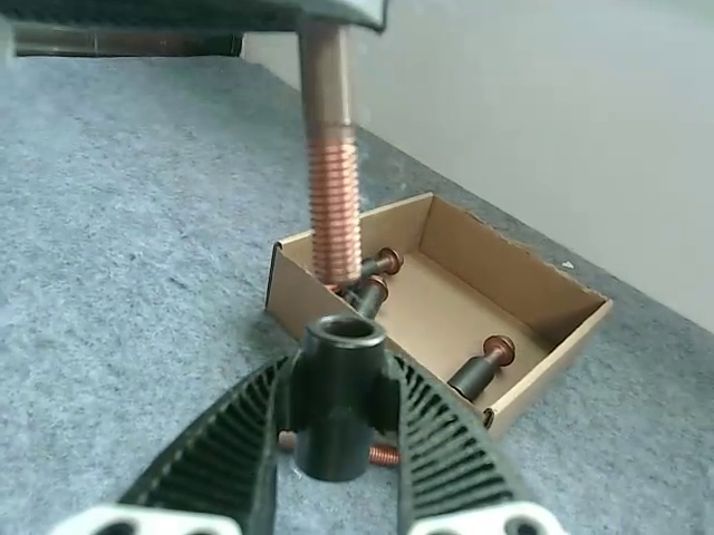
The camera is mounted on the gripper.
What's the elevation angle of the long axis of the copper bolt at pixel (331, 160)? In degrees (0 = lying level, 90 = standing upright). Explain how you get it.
Ends: upper (325, 20); lower (337, 285)
Axis, lower to upper (right, down, forward): (-0.04, -0.97, -0.23)
Up: (0.21, -0.79, -0.57)
Result: 64 deg
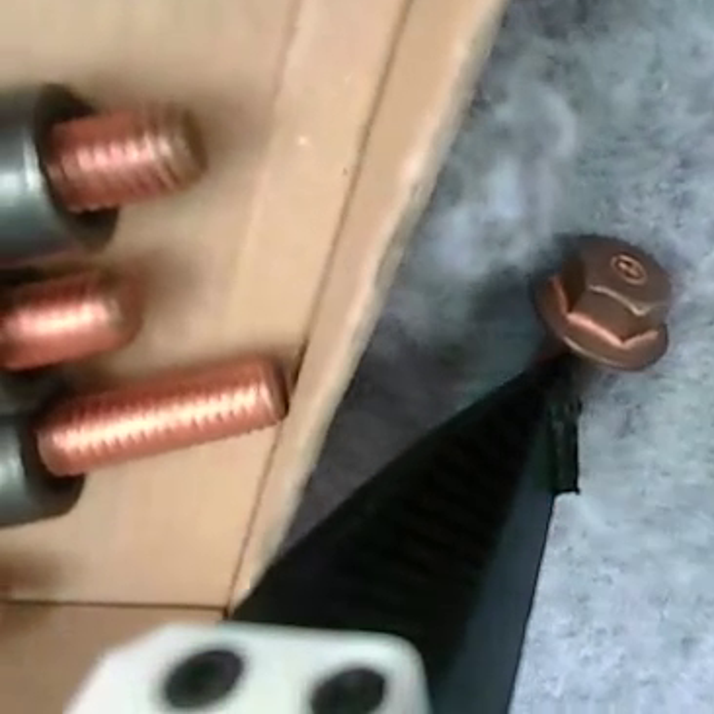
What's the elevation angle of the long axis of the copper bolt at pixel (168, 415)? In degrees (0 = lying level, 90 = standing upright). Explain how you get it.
Ends: right (286, 386); left (37, 447)
Axis, left to right (right, down, forward): (0.97, -0.23, -0.09)
Up: (0.00, 0.66, -0.75)
Result: 5 deg
